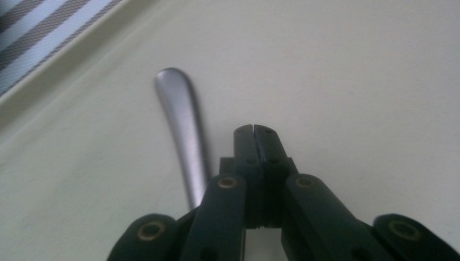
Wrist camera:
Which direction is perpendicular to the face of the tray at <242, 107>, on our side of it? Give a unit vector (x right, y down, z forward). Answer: (0.07, -0.34, -0.94)
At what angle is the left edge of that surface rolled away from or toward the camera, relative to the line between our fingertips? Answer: 4 degrees toward the camera
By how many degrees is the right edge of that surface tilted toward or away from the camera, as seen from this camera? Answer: 8 degrees away from the camera
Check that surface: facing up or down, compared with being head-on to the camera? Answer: up
